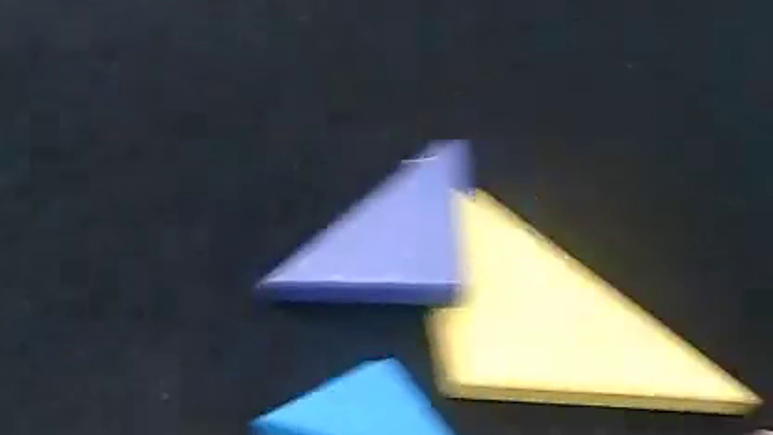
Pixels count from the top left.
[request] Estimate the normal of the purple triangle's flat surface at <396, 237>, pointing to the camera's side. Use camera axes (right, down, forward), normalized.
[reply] x=0.08, y=-0.57, z=-0.82
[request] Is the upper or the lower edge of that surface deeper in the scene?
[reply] Upper
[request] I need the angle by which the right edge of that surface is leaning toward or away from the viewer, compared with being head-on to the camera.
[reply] 6° away
